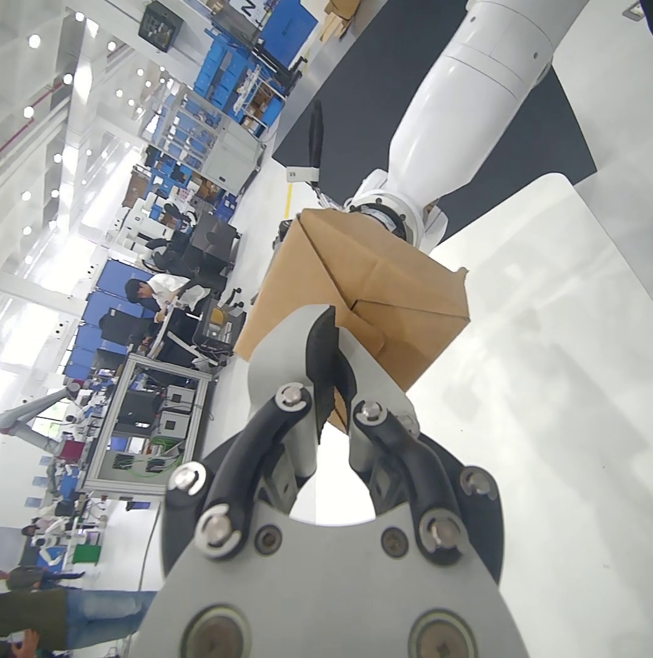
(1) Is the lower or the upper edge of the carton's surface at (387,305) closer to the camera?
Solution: Upper
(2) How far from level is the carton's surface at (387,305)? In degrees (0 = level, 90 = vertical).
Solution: 59°
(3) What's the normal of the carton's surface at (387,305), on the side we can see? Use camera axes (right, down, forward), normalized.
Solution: [-0.15, 0.32, -0.94]
